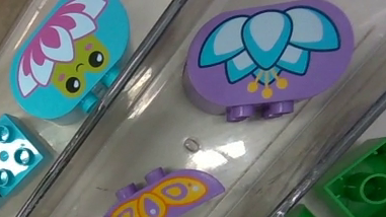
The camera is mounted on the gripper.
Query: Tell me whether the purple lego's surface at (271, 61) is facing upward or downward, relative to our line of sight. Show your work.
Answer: Normal (right, down, forward): x=0.07, y=-0.11, z=-0.99
Result: upward
